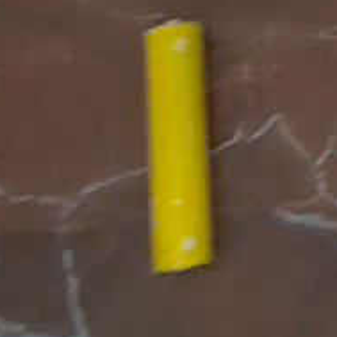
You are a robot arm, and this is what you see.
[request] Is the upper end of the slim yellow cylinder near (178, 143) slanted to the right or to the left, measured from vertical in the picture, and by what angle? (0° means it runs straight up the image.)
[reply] Left by 3°
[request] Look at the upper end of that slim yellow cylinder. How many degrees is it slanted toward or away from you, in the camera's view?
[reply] Away by 3°
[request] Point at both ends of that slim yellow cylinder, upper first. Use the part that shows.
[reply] (172, 22) and (184, 269)
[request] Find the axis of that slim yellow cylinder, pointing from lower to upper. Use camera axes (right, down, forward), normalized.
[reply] x=-0.10, y=-0.99, z=0.04
